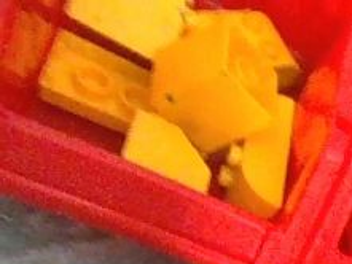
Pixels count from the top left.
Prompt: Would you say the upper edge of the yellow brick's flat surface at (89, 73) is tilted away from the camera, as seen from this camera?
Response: yes

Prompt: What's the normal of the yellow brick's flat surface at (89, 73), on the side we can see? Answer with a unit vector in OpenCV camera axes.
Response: x=0.27, y=-0.49, z=-0.83

